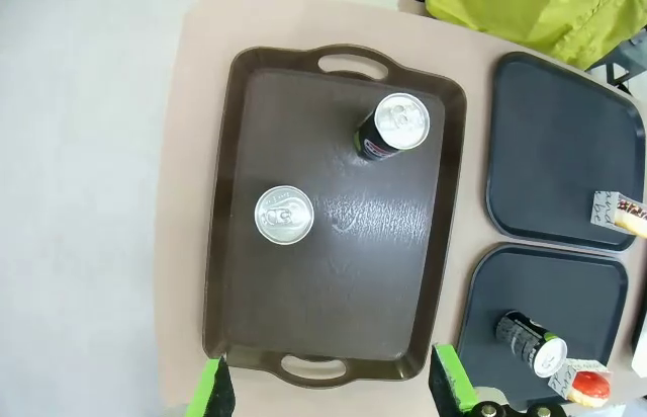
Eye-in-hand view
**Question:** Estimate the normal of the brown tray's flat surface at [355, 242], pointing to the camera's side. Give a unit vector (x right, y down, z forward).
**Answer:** (0.05, 0.05, -1.00)

